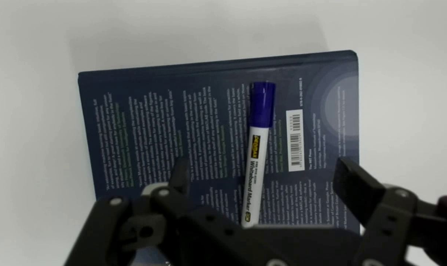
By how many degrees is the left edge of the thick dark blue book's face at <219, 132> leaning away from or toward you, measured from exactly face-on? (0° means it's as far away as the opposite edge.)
toward by 4°

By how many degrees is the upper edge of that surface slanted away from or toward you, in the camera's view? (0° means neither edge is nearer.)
toward by 7°

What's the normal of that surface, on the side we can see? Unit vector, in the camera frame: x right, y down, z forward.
(0.08, 0.13, -0.99)

